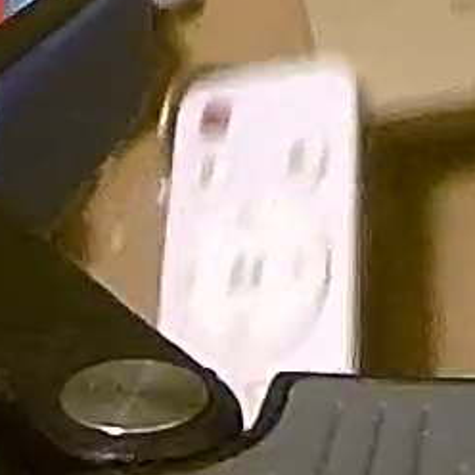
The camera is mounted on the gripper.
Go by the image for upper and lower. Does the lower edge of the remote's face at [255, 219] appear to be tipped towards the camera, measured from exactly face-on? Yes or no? yes
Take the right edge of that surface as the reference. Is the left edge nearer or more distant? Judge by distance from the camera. more distant
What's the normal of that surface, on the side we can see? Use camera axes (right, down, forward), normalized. x=-0.46, y=-0.42, z=-0.78
